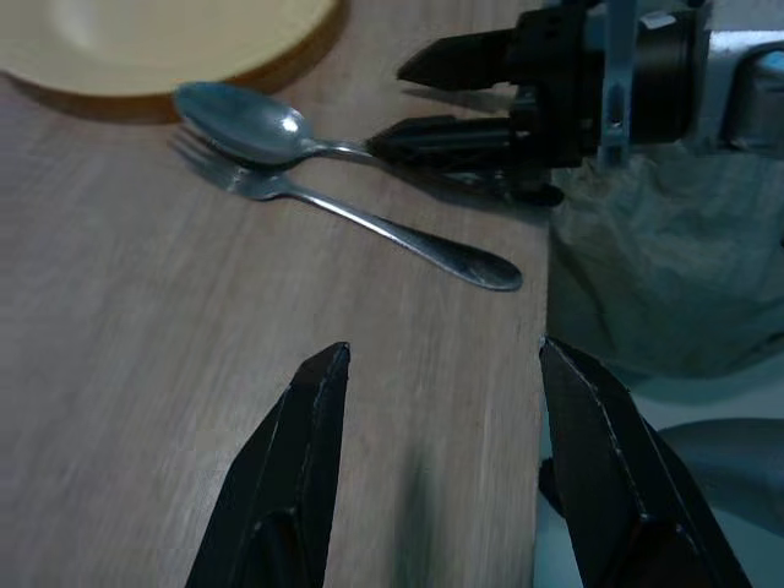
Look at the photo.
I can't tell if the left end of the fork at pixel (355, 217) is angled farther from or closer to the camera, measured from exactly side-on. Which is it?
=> farther
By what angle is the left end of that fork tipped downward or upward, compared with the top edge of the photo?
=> 20° up
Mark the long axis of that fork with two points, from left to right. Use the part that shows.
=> (171, 149) and (522, 280)
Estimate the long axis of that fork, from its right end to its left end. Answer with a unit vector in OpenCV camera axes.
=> (-0.92, -0.36, 0.15)
